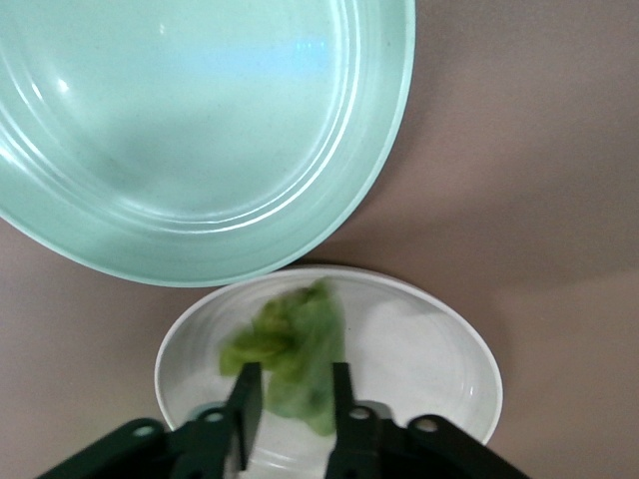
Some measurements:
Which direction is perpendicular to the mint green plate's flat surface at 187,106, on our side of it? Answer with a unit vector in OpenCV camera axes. (-0.09, 0.45, -0.89)
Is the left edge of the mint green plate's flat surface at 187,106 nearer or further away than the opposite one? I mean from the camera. further away
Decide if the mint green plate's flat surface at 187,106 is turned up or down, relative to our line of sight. down
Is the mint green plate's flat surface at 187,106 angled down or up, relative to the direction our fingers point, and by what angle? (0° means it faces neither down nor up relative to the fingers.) down by 21°
